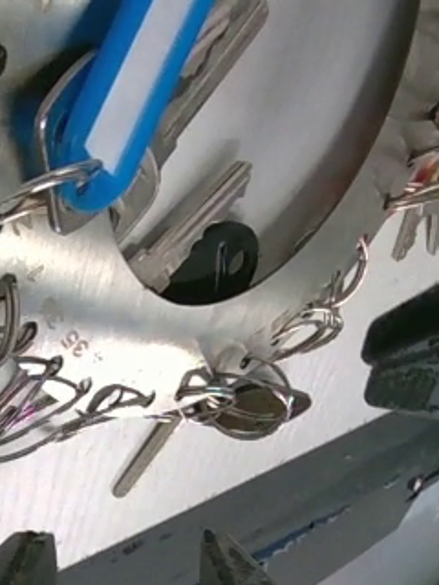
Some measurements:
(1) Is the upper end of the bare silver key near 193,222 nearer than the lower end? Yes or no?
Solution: No
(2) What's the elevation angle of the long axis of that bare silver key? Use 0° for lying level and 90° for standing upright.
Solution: 3°
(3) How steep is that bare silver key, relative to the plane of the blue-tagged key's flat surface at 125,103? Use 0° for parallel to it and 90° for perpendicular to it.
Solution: 4°
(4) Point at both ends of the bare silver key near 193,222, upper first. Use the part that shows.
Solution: 249,163 and 139,279
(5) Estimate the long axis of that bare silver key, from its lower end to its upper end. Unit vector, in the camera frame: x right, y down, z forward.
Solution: [0.63, -0.68, 0.38]
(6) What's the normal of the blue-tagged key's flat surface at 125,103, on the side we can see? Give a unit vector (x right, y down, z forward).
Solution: [0.64, 0.30, -0.71]
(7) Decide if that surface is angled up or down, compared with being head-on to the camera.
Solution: Down
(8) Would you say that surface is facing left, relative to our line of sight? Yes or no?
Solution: No
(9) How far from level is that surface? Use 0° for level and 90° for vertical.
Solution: 16°
